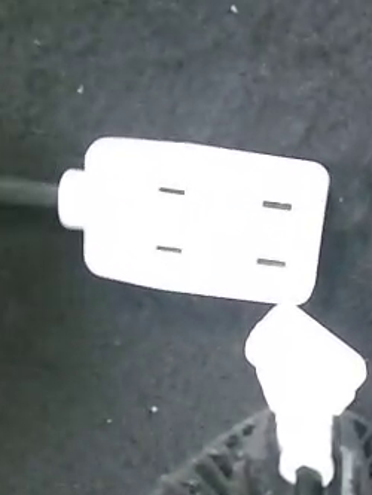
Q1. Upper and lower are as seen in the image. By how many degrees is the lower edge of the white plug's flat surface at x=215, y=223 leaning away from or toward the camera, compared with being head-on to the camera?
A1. 6 degrees away.

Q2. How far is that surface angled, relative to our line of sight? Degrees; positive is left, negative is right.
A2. 6

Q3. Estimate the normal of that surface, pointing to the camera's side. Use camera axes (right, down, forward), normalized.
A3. [-0.15, 0.14, -0.98]

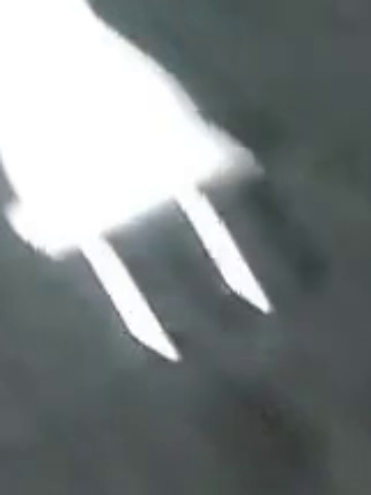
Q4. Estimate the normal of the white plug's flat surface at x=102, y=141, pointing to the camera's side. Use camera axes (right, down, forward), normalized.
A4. [-0.40, 0.15, -0.90]

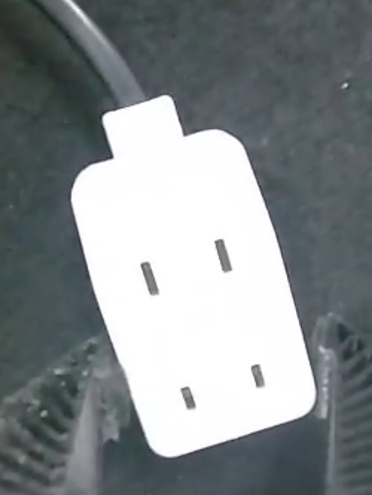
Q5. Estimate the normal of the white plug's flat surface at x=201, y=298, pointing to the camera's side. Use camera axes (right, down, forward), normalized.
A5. [-0.06, 0.09, -0.99]

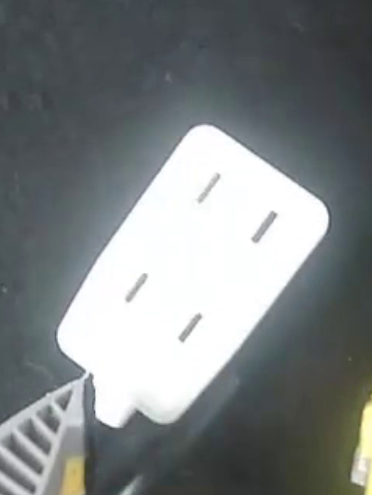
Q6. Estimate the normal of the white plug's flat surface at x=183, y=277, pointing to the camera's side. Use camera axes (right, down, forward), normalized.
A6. [-0.12, -0.16, -0.98]

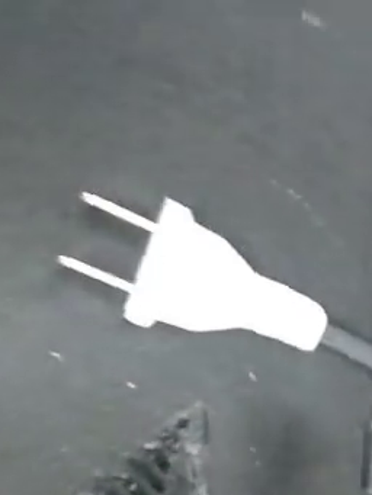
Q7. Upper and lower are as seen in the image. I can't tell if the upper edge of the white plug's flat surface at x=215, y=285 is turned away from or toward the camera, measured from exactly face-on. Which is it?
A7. Toward.

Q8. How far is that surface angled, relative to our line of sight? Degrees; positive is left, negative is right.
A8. -3

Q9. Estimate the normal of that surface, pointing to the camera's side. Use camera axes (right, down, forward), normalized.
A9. [0.01, 0.26, -0.97]

